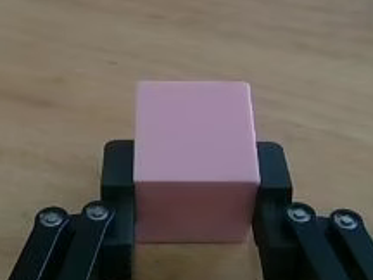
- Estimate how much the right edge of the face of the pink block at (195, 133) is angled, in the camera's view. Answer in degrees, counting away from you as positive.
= 3
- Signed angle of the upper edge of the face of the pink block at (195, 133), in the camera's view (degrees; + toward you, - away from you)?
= -37
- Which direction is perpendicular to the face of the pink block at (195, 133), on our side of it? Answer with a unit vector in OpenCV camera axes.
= [0.04, -0.59, -0.81]
